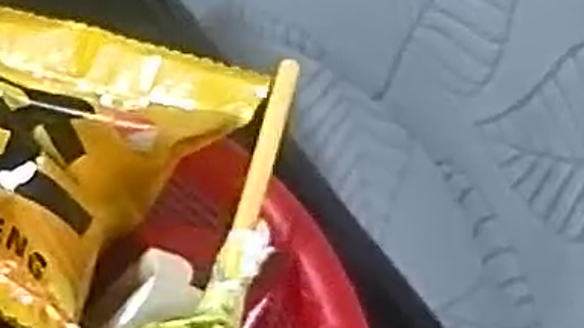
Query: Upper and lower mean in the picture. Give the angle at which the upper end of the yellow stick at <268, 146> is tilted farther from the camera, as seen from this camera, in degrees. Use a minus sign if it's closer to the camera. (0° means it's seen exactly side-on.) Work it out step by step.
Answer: Ends: upper <292, 59>; lower <243, 233>
Axis, lower to upper (right, down, forward): (0.22, -0.82, 0.53)
Result: 33
